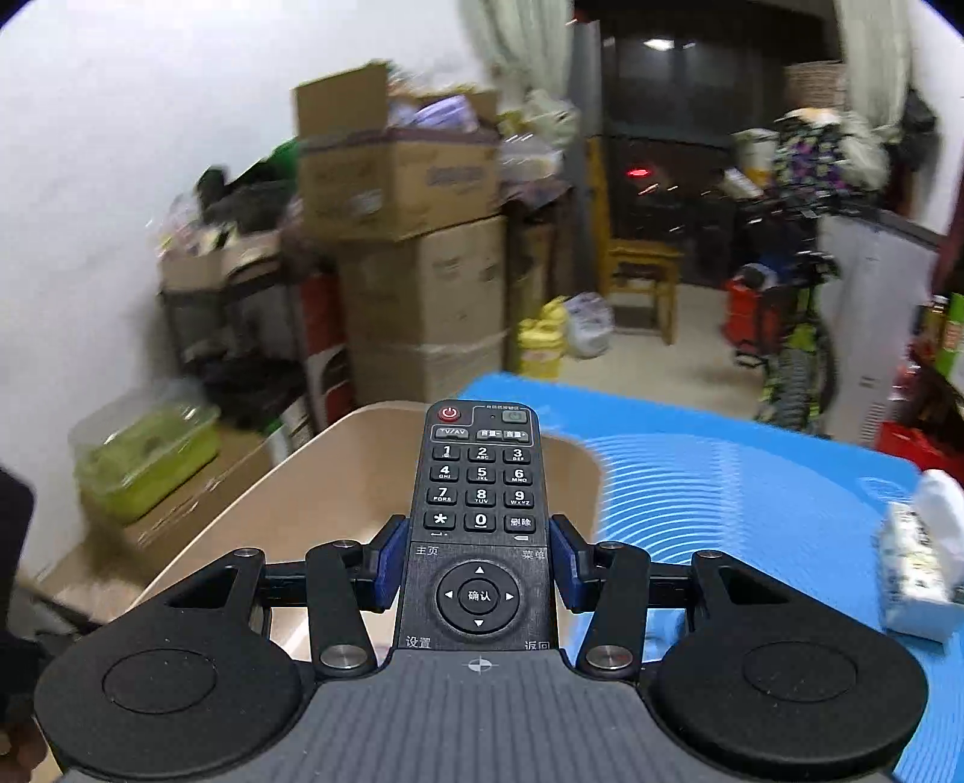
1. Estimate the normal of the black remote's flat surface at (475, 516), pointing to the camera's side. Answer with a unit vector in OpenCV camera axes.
[0.03, -0.79, -0.62]
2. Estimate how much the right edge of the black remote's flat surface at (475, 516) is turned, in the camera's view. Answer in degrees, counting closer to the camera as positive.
-1
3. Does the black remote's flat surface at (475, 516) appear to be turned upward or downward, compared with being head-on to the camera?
Up
